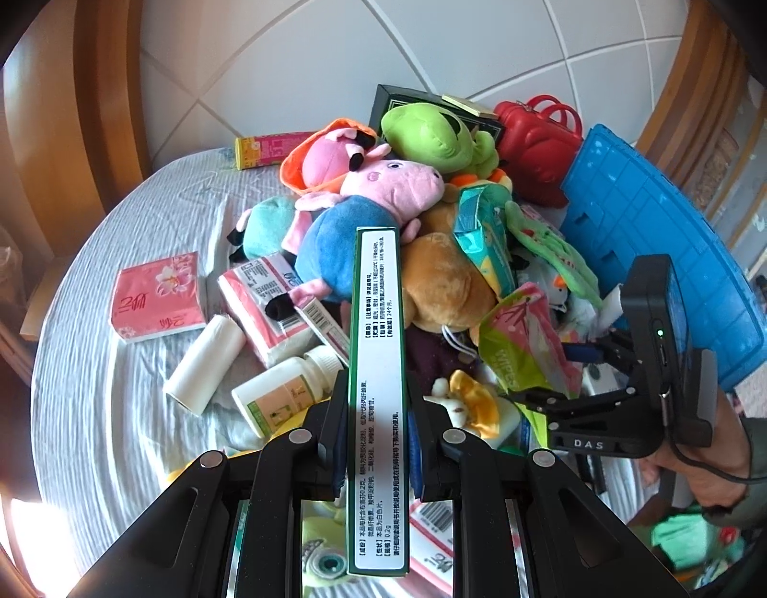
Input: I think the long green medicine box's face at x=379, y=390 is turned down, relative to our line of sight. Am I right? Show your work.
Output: Normal (right, down, forward): x=-0.02, y=-0.54, z=-0.84
Result: No
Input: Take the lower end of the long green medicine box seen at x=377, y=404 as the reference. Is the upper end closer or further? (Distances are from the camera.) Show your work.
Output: Ends: upper x=377, y=226; lower x=377, y=577
Axis, lower to upper (right, down, forward): x=-0.01, y=-0.84, z=0.54
Result: Further
